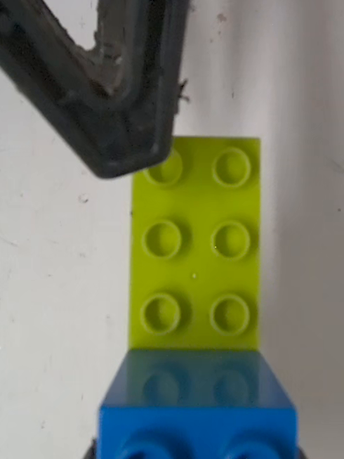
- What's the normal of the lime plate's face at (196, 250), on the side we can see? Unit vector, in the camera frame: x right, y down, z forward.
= x=-0.04, y=-0.05, z=-1.00
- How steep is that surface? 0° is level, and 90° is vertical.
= 5°
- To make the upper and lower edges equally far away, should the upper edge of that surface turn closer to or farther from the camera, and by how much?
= Turn it 1° closer to the camera
